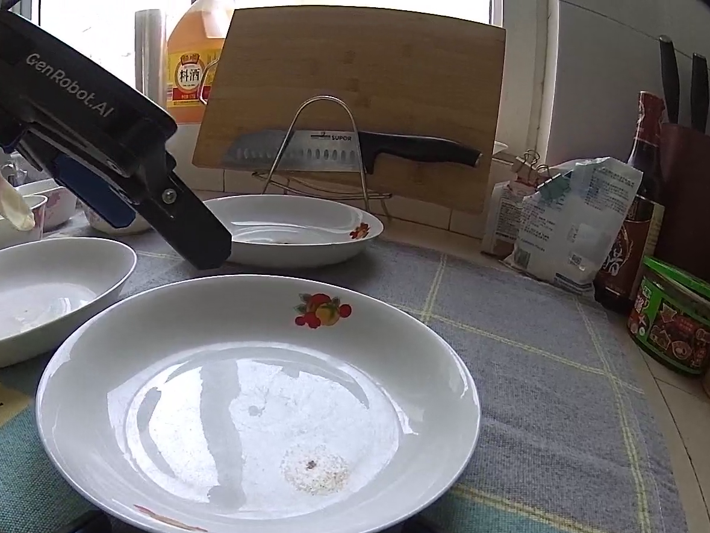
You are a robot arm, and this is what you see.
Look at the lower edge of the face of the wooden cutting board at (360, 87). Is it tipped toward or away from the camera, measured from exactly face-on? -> toward
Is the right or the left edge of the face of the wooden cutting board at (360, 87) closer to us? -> right
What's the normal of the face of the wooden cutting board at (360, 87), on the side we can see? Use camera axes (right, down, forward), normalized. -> (-0.21, -0.10, -0.97)
